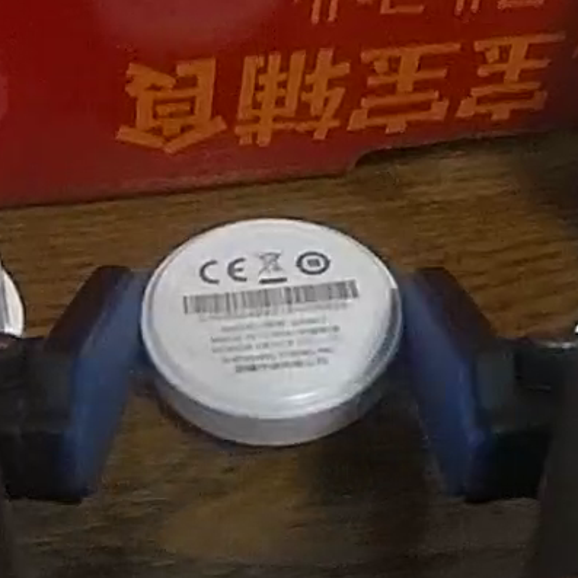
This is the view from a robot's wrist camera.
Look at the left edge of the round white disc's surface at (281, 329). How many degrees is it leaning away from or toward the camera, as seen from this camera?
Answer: 1° away from the camera.
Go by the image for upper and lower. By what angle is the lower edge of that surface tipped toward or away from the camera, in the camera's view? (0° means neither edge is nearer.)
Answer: 32° toward the camera.
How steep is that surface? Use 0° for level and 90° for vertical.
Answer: 10°.
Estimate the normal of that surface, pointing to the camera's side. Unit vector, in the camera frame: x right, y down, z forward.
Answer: (0.00, -0.56, -0.83)
